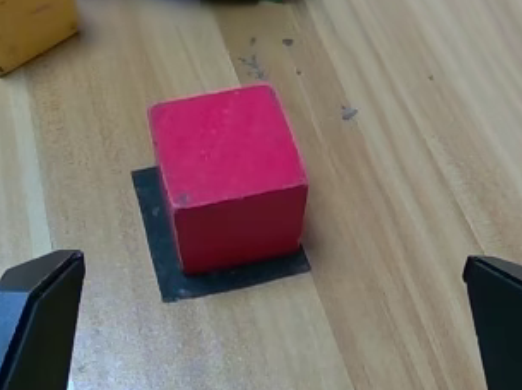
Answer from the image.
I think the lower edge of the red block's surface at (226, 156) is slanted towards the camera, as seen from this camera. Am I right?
yes
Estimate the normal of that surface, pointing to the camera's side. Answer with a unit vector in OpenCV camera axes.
[0.02, -0.56, -0.83]
